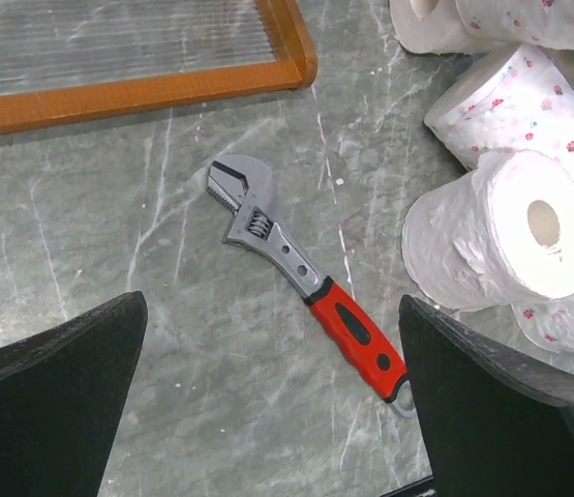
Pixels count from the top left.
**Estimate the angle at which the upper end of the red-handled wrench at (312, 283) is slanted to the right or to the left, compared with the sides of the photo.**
To the left by 39°

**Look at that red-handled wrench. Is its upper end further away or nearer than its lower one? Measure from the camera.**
Nearer

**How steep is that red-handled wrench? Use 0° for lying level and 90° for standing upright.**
1°

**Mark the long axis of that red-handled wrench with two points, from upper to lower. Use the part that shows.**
(213, 161) and (418, 412)

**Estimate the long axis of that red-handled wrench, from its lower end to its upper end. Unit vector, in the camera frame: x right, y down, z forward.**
[-0.63, -0.77, -0.11]

